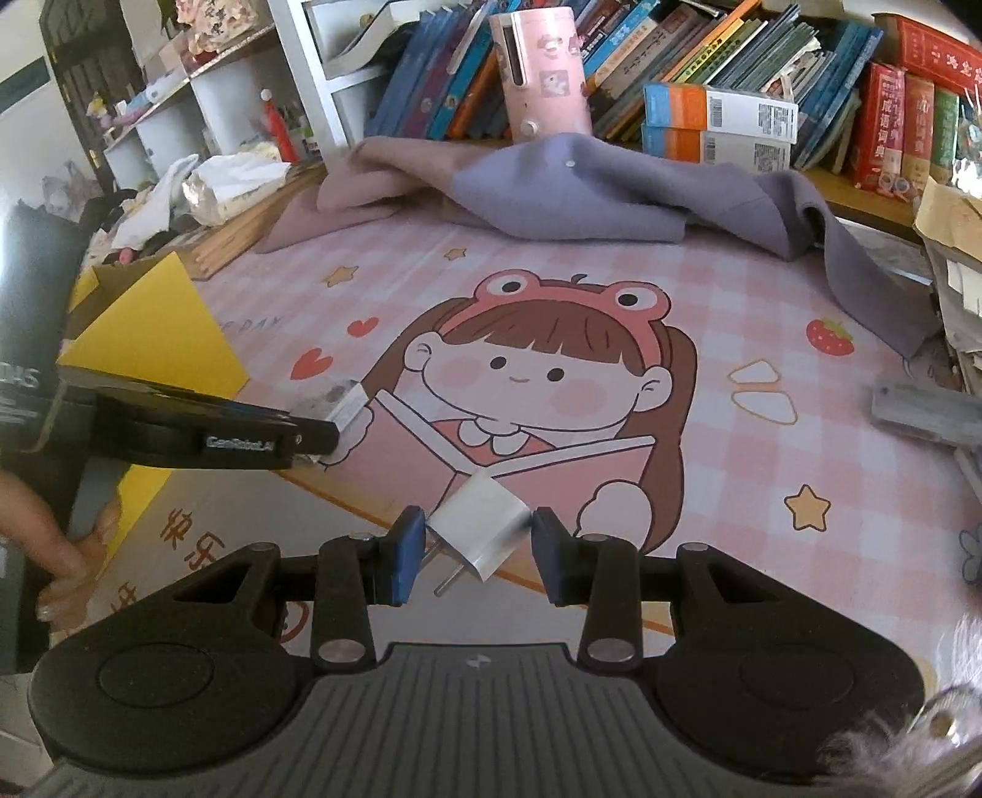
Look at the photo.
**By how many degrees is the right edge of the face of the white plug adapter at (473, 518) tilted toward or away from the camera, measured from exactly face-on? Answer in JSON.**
{"direction": "toward", "degrees": 11}

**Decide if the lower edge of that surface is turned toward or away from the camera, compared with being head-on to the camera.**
Toward

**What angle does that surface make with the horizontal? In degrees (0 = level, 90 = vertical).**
4°

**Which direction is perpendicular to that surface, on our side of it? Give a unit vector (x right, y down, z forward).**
x=-0.14, y=-0.64, z=-0.75

